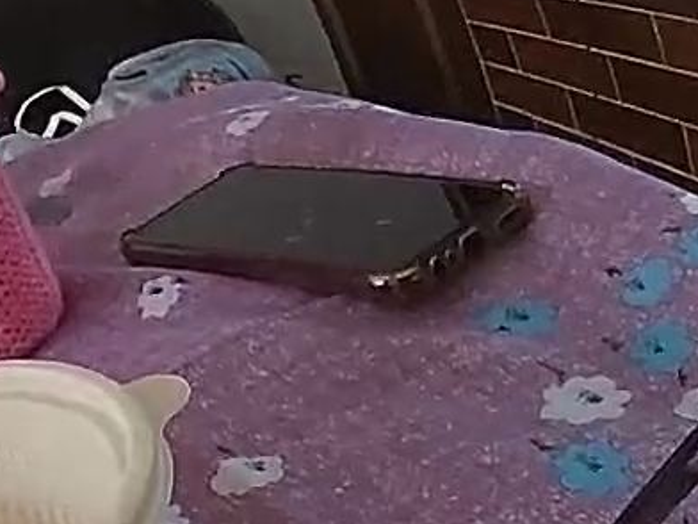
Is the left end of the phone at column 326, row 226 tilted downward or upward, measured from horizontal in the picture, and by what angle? 1 degree downward
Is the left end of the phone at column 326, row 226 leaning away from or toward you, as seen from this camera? away from me
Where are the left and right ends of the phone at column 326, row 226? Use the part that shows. column 118, row 238 and column 533, row 231
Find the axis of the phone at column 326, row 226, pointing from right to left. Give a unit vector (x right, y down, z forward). (-0.85, 0.05, 0.53)
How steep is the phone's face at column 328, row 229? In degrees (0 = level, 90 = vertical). 6 degrees
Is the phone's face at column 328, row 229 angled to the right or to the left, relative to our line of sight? to the left
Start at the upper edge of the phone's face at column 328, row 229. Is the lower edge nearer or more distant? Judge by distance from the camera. nearer
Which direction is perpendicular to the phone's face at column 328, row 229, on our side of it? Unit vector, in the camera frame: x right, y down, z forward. (-0.29, -0.87, -0.39)
